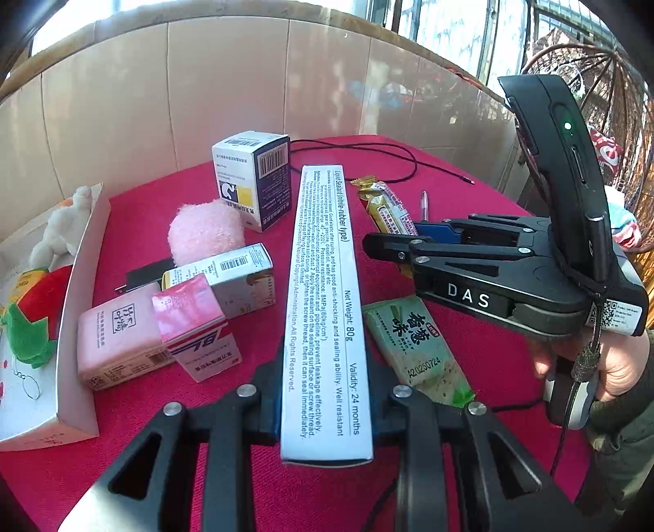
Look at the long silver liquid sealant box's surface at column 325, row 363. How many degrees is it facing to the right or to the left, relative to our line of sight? 0°.
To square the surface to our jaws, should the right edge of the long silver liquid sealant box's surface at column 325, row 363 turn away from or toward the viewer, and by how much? Turn it away from the viewer by 1°.
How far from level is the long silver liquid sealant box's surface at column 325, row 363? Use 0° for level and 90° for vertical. 7°.
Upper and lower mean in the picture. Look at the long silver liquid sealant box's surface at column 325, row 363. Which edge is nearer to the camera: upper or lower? The lower edge.
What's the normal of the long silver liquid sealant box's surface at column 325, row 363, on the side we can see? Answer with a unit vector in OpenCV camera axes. x=0.00, y=-0.66, z=-0.75
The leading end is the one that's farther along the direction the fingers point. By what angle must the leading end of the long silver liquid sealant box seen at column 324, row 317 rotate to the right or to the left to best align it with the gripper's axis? Turn it to the right by 1°.
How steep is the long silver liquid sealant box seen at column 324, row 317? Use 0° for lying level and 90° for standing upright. 5°.
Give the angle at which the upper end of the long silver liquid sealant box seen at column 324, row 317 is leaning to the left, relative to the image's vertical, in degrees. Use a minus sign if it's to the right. 1
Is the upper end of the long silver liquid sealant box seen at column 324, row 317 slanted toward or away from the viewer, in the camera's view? Away from the viewer.
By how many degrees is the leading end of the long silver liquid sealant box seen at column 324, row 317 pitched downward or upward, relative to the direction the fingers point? Upward by 37°.
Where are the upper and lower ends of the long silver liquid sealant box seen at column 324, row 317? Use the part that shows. column 322, row 165 and column 327, row 467
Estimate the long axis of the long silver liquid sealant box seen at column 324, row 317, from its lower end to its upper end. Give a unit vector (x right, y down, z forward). x=-0.02, y=-0.76, z=0.65
